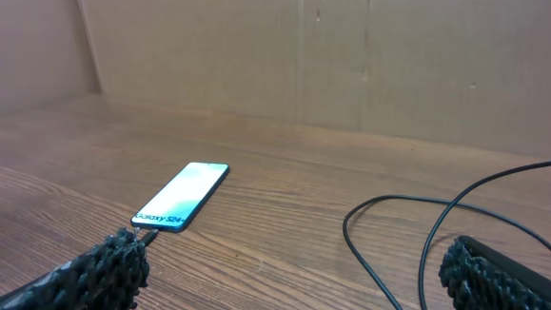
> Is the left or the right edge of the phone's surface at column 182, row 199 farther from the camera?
the left edge
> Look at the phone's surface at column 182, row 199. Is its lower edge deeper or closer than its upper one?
closer
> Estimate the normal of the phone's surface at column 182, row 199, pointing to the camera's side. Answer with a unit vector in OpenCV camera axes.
x=-0.09, y=-0.88, z=-0.47
